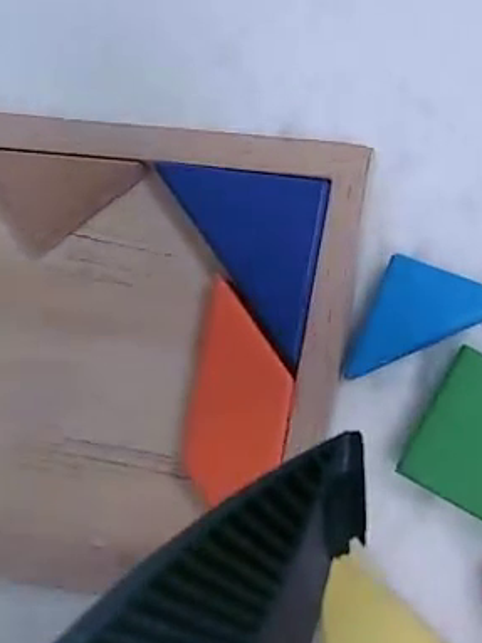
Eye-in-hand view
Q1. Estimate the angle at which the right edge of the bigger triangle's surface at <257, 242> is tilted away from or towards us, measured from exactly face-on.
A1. Towards by 15 degrees

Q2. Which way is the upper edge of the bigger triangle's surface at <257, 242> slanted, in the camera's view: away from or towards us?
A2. Away

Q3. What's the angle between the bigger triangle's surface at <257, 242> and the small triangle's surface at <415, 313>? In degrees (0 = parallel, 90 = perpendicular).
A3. 2 degrees

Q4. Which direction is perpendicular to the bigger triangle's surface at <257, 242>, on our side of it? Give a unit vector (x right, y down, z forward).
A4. x=-0.28, y=-0.13, z=-0.95

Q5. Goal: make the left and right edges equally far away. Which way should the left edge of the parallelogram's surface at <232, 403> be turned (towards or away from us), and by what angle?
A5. Turn it towards us by 16 degrees

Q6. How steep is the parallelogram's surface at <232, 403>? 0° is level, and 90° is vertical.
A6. 2 degrees

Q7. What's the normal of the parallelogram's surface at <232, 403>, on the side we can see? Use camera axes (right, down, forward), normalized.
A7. x=-0.27, y=-0.12, z=-0.96

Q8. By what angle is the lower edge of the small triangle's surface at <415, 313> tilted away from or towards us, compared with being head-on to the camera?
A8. Towards by 9 degrees

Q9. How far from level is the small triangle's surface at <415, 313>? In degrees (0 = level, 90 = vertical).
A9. 0 degrees

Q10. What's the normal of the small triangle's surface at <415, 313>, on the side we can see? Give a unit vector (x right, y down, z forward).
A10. x=-0.30, y=-0.15, z=-0.94

